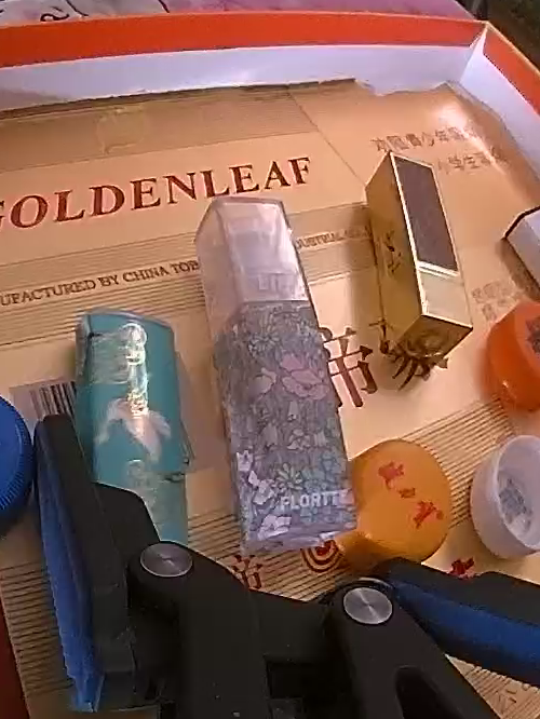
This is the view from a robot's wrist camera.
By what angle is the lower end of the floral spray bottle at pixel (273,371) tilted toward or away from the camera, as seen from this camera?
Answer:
24° toward the camera
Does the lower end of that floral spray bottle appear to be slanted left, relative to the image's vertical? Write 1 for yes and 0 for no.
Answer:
0
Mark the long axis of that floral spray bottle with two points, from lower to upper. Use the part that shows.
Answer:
(299,549) and (232,195)
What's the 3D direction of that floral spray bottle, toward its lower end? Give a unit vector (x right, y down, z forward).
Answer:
(0.19, 0.90, -0.40)
